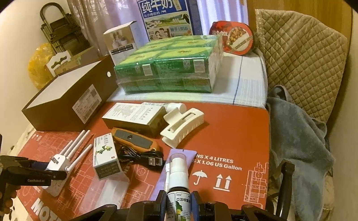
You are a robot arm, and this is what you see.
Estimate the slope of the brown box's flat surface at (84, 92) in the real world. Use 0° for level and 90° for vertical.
89°
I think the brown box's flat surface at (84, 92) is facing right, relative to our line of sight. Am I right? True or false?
True
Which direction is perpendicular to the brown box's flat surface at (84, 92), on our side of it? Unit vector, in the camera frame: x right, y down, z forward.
x=0.95, y=0.02, z=-0.31
